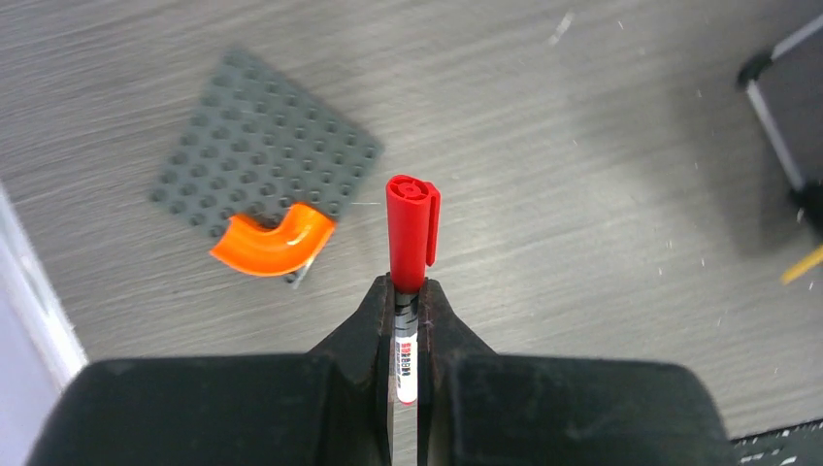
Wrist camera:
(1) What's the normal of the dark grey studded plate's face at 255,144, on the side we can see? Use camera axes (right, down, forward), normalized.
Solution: x=0.02, y=0.19, z=-0.98
